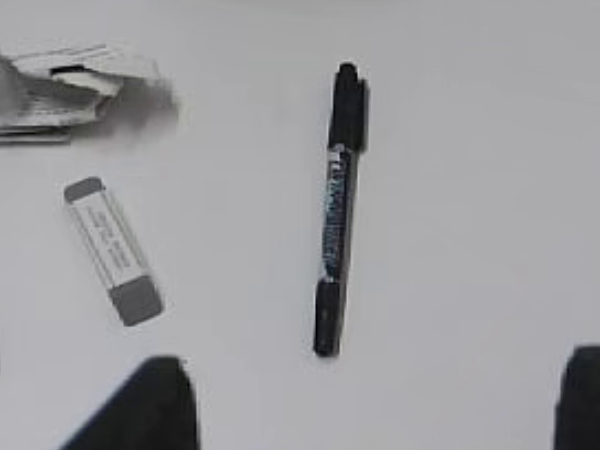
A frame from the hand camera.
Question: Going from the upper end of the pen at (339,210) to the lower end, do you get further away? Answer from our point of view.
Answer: no

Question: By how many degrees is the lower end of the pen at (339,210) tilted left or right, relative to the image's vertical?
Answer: 6 deg left

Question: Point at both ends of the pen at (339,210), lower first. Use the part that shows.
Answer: (323,358) and (355,63)

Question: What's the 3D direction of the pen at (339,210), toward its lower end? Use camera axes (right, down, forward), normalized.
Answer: x=-0.11, y=0.80, z=-0.59

